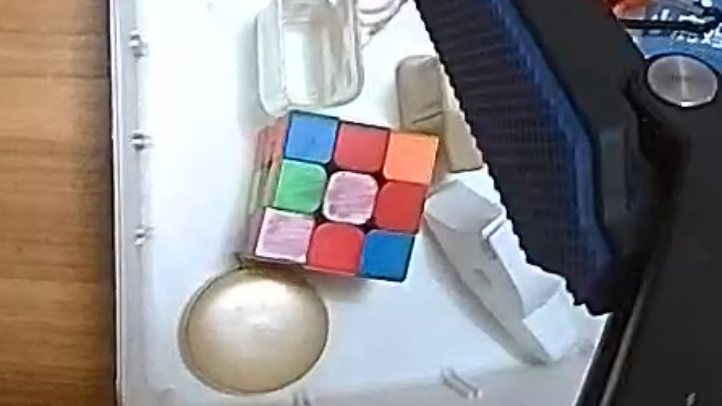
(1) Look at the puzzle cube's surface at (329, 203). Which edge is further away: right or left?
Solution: right
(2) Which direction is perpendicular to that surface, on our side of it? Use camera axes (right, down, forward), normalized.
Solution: [0.22, 0.03, -0.97]
